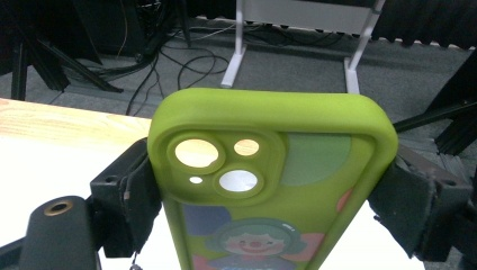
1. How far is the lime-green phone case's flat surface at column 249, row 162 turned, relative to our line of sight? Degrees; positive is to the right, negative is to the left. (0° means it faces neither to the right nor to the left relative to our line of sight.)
2
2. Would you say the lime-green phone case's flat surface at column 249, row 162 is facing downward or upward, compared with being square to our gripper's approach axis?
Downward
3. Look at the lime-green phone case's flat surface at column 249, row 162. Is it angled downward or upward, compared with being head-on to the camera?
Downward
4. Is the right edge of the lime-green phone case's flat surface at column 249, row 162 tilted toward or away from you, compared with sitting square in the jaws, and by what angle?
0 deg
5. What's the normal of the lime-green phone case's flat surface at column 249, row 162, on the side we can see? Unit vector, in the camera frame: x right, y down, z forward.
[0.00, 0.60, -0.80]
